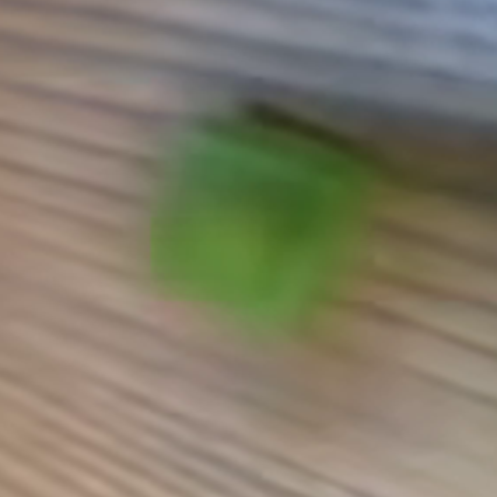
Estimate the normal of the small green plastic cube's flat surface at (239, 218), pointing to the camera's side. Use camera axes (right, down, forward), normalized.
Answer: x=-0.18, y=-0.15, z=-0.97
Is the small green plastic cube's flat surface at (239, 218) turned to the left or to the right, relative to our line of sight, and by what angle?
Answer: left by 11 degrees
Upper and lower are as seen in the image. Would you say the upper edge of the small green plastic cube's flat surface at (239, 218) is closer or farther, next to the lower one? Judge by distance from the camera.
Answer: farther
